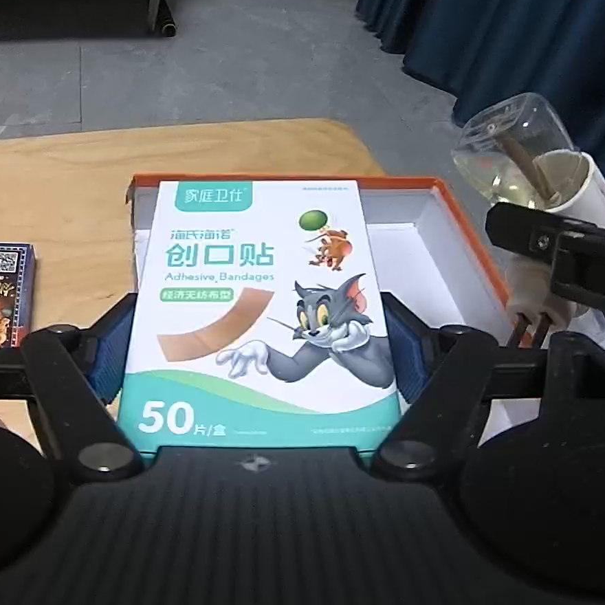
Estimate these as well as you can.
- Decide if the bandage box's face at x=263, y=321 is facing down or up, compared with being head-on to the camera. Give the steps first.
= Normal (right, down, forward): (0.06, -0.60, -0.80)
Result: up
